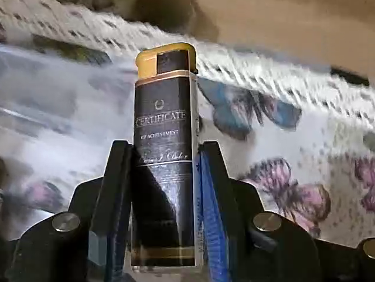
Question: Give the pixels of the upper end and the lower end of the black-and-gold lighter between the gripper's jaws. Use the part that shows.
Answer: 167,43 and 161,270

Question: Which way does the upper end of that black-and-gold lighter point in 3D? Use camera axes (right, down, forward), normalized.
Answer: [0.00, -0.97, 0.25]

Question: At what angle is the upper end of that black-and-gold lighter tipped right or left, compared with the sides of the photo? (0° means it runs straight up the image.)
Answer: right by 1 degree

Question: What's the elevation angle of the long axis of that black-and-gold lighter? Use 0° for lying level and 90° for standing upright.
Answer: 20 degrees

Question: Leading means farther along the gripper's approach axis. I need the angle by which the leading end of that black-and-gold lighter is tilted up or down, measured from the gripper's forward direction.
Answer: up by 49 degrees

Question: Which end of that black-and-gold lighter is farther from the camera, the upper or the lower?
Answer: upper

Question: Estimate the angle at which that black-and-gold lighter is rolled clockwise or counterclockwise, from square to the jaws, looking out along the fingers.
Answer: clockwise by 2 degrees

